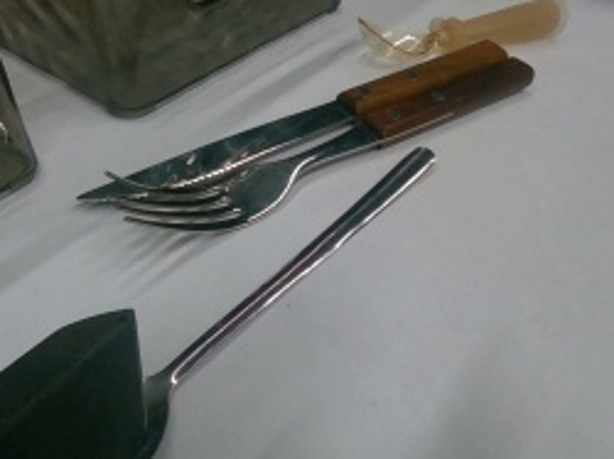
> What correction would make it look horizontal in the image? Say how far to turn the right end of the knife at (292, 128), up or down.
turn it down by 21°
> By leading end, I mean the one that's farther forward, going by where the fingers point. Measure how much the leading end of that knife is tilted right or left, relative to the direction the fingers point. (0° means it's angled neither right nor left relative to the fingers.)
right by 56°
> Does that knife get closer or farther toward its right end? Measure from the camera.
farther
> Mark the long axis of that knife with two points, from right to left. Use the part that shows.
(505, 47) and (85, 209)
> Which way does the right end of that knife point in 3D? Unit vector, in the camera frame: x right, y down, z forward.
[0.82, -0.40, 0.42]
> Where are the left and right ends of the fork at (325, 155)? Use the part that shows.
(134, 242) and (530, 64)
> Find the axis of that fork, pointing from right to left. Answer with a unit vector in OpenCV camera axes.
[-0.80, 0.42, -0.43]
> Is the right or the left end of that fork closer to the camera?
the left end
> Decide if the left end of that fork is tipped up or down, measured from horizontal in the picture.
down
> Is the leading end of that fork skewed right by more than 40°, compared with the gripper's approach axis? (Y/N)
Y
